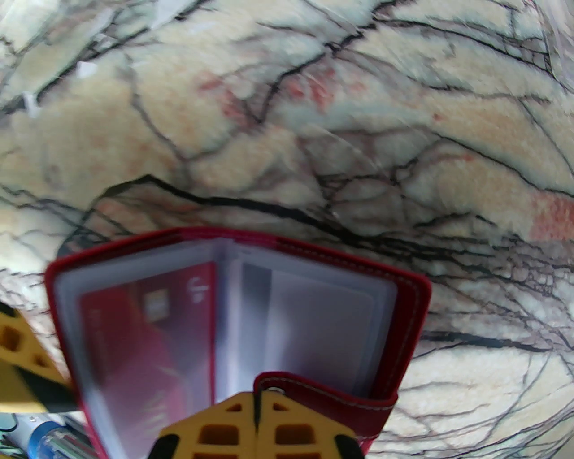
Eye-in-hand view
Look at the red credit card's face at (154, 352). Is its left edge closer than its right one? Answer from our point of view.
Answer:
Yes
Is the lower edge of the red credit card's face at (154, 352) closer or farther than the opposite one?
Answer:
Farther
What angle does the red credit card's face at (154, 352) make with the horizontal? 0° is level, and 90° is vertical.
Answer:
64 degrees
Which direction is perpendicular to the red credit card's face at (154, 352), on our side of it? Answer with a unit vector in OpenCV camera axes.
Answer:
[0.82, 0.15, -0.55]
